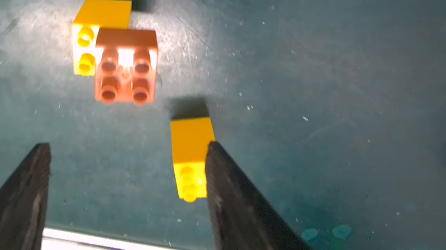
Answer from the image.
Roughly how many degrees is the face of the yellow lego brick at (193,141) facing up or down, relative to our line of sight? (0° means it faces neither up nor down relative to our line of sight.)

up by 42°

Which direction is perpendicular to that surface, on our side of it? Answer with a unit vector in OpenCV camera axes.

x=0.02, y=-0.70, z=-0.71

